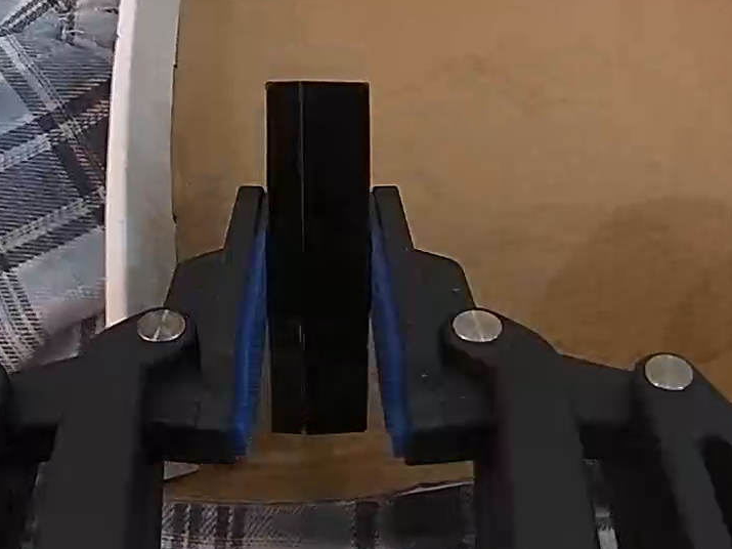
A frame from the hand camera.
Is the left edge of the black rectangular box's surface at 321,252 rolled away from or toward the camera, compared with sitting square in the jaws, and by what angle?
2 degrees toward the camera

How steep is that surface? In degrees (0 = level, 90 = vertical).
26 degrees

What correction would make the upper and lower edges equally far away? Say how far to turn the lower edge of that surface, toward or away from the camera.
turn it 12 degrees toward the camera

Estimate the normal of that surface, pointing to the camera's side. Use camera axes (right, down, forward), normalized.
[0.12, 0.25, -0.96]

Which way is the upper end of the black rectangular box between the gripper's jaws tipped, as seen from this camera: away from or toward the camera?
toward the camera

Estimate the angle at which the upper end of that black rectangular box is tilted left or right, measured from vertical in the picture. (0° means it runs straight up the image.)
1 degree left

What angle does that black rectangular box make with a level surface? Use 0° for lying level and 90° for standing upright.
27 degrees

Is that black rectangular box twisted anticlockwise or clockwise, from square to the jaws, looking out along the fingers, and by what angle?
1 degree anticlockwise

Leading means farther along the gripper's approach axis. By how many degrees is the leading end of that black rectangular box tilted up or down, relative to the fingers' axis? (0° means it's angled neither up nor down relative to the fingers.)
69 degrees up

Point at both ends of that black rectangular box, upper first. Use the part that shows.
318,81 and 322,434

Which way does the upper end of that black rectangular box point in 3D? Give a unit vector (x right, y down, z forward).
[-0.01, -0.97, -0.26]

